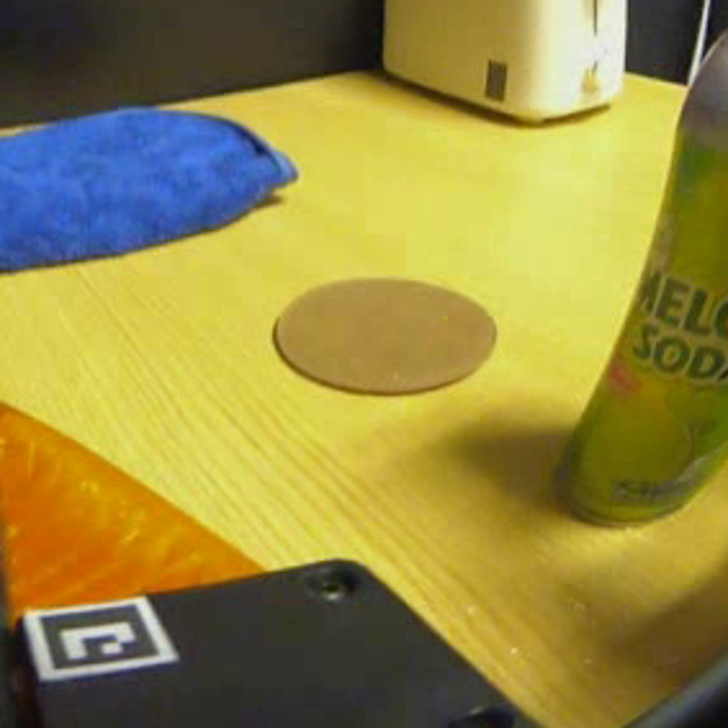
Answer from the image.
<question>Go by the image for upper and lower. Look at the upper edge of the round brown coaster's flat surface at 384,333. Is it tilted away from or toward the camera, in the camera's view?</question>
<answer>Away from the camera</answer>
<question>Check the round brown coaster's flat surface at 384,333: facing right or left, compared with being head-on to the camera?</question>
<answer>Right</answer>
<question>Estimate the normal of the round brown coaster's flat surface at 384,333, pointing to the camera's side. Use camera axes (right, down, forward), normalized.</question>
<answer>x=0.12, y=-0.81, z=-0.57</answer>
